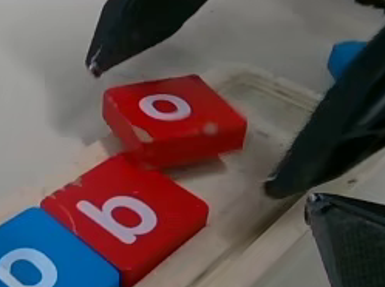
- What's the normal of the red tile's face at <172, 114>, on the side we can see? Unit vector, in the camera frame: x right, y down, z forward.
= [0.16, -0.78, -0.60]
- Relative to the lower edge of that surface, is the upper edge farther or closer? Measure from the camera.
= Farther
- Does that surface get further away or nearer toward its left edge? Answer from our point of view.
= Nearer
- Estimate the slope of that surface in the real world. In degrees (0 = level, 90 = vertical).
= 2°
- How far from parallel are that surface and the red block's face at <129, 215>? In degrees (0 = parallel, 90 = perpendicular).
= 1°
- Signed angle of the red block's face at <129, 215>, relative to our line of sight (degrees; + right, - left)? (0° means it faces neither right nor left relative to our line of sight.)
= 7
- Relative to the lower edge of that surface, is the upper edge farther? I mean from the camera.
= Yes
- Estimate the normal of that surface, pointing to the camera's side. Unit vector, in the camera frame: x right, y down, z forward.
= [0.14, -0.78, -0.61]
